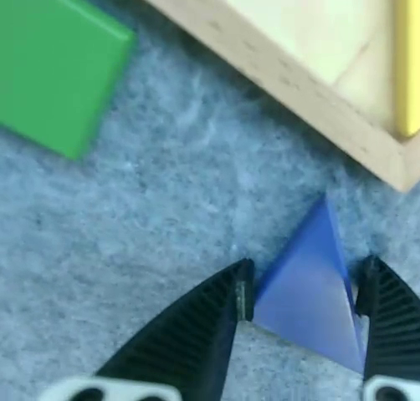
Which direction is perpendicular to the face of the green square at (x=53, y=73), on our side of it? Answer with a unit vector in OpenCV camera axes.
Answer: [-0.13, 0.48, -0.87]
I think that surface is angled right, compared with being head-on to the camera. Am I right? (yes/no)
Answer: no
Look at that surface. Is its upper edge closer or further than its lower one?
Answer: closer
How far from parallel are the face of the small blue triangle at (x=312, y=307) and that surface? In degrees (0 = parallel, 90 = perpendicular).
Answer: 10°
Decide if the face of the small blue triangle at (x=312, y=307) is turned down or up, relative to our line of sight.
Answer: down
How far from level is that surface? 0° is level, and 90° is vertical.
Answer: 8°
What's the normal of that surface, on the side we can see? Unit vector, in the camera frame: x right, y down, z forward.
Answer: [-0.25, 0.35, -0.90]
